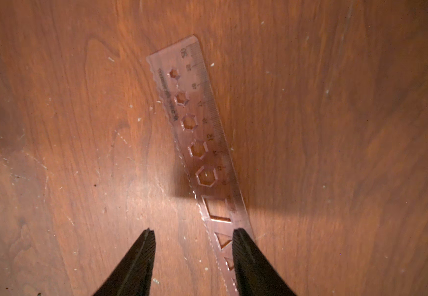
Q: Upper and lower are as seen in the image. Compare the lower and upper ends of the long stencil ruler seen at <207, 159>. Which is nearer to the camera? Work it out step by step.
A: Ends: lower <240, 294>; upper <177, 40>
Axis, upper to lower (right, down, forward): x=0.24, y=0.94, z=0.25
Result: The upper end.
